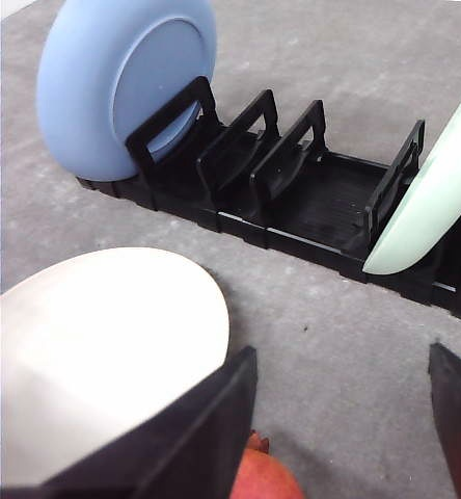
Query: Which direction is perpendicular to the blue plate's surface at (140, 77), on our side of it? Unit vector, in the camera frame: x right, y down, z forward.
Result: x=0.81, y=0.53, z=-0.26
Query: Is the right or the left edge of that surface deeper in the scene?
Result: the right edge
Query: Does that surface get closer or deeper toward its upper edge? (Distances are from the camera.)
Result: closer
